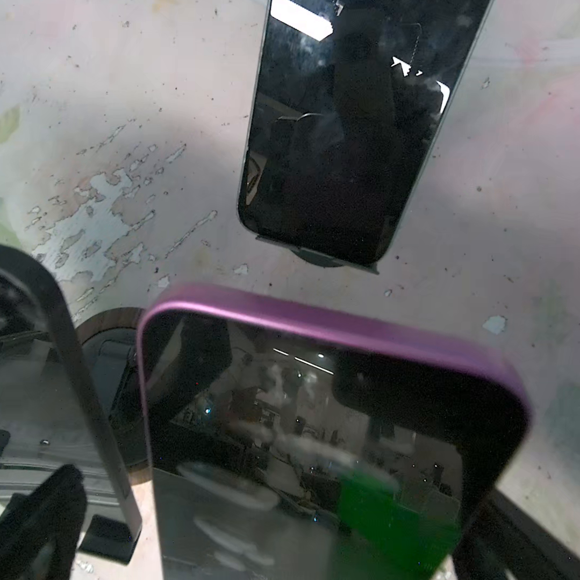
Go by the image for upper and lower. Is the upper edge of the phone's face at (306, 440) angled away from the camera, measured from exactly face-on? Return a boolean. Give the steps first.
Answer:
Normal (right, down, forward): (-0.16, 0.48, -0.86)
Result: false
